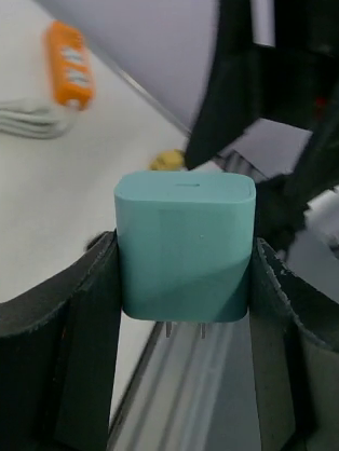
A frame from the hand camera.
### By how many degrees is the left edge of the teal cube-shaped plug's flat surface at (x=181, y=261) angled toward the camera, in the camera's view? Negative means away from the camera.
-4

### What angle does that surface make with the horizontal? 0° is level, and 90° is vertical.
72°

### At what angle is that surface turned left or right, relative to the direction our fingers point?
0°

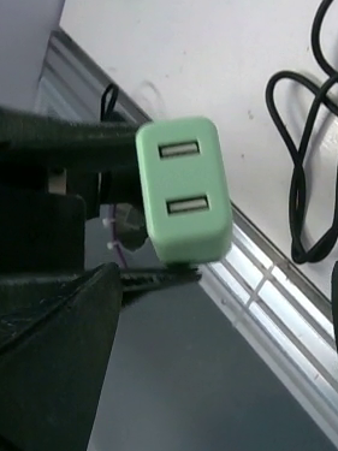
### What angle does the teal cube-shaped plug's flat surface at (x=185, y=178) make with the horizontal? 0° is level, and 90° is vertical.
45°

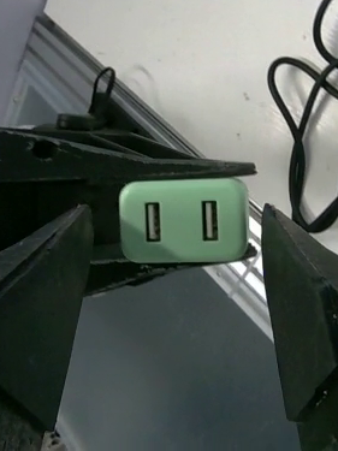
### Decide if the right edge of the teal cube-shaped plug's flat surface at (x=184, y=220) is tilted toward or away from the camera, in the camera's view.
toward the camera

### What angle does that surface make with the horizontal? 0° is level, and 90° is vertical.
27°

